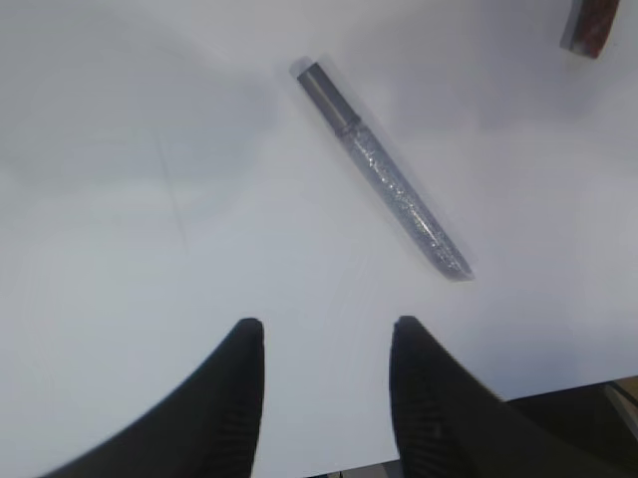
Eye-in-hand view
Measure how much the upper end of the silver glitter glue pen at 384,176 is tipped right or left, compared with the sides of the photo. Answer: 37° left
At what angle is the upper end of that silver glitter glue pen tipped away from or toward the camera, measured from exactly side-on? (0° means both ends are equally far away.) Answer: 16° toward
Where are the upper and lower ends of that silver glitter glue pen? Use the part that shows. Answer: 304,70 and 465,283
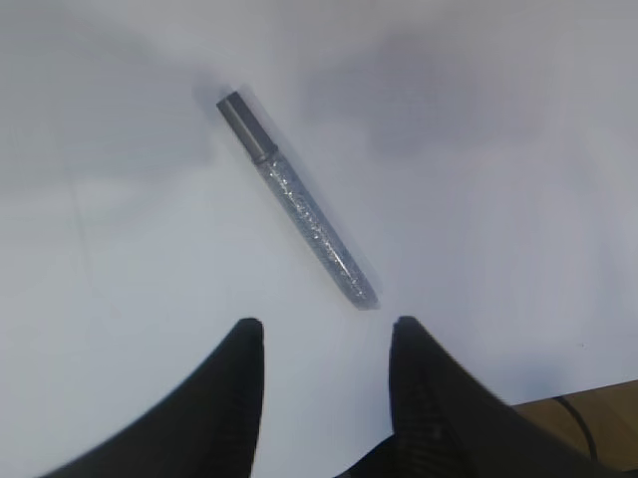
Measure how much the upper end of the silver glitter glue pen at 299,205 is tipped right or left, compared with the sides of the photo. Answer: 34° left
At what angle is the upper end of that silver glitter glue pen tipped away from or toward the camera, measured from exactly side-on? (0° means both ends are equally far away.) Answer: 15° toward
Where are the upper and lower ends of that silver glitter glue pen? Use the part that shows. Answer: 226,96 and 370,310
